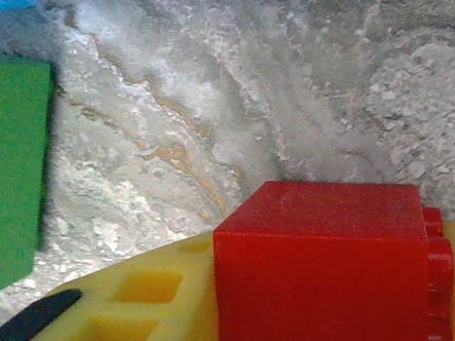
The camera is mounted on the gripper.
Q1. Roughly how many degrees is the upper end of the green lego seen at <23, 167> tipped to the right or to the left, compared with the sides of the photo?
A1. 1° to the right

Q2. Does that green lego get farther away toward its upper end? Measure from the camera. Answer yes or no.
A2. No

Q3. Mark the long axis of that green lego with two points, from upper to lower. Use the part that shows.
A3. <25, 58> and <19, 283>

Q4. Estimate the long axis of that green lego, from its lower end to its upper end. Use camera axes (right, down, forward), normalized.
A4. (0.07, -0.94, -0.34)

